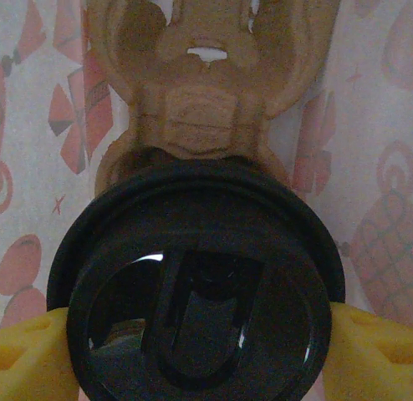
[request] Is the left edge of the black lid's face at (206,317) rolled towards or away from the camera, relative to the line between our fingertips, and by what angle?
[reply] 2 degrees towards
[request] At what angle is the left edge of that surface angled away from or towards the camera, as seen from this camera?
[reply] 5 degrees towards
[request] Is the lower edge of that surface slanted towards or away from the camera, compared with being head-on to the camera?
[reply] away
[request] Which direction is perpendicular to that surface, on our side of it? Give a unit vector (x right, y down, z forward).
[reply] x=0.07, y=0.27, z=-0.96
